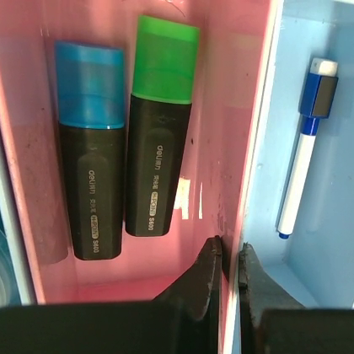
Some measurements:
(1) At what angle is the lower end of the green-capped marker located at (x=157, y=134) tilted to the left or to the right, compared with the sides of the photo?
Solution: 6 deg to the left.
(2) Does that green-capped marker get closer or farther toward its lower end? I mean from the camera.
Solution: Farther.
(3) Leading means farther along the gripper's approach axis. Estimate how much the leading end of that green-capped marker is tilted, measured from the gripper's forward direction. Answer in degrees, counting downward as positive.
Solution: -66
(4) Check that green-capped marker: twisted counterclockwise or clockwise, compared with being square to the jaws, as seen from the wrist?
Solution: Clockwise.
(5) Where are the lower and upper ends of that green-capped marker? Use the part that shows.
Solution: (x=147, y=236) and (x=169, y=21)
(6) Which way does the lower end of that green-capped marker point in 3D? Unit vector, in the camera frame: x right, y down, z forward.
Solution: (-0.13, 0.91, 0.38)
